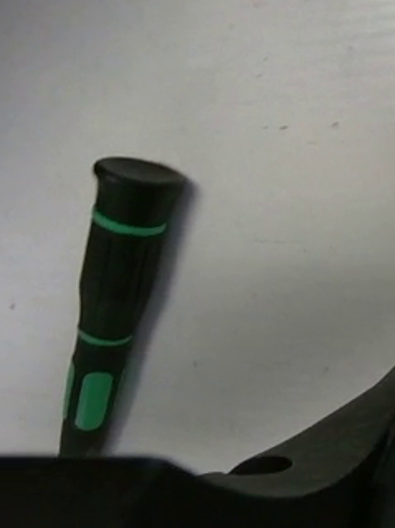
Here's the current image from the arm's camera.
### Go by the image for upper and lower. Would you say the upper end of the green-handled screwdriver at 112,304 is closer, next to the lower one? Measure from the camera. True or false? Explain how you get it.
Ends: upper 144,160; lower 78,456
Axis, lower to upper (right, down, forward): (0.21, -0.85, -0.48)
Result: true

